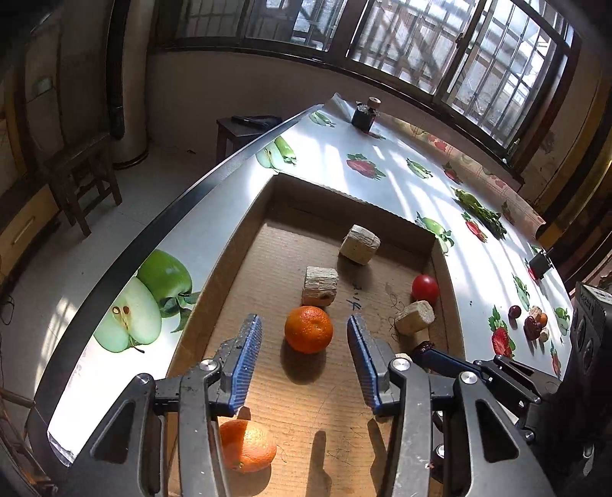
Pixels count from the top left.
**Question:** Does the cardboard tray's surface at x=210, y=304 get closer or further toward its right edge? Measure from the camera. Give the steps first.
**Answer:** Normal (right, down, forward): [0.98, 0.18, -0.07]
Result: further

